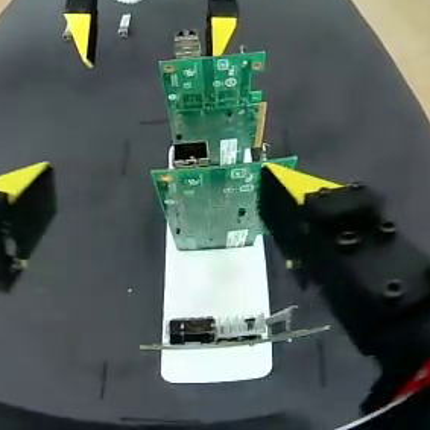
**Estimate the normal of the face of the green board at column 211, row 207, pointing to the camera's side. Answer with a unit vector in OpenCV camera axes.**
(0.08, 0.92, -0.39)

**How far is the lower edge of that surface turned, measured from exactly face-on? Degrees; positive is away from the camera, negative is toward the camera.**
65

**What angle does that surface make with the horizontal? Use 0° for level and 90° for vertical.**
89 deg

